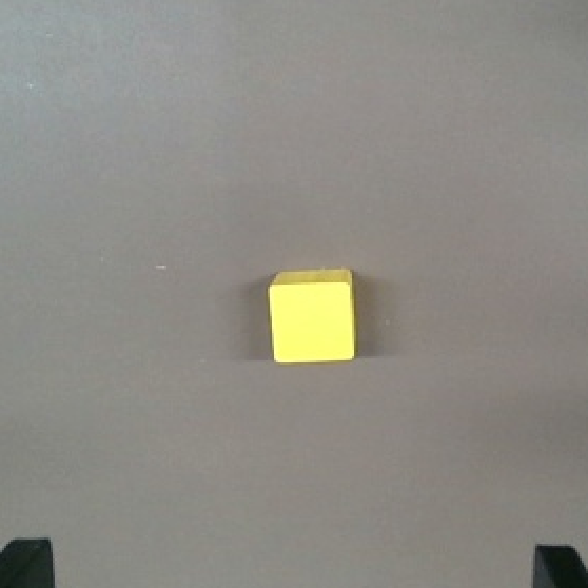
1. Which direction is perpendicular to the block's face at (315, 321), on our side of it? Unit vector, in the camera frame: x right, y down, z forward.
x=-0.10, y=0.21, z=-0.97
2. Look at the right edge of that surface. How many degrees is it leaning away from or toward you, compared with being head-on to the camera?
4° toward
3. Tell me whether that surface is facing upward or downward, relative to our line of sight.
down
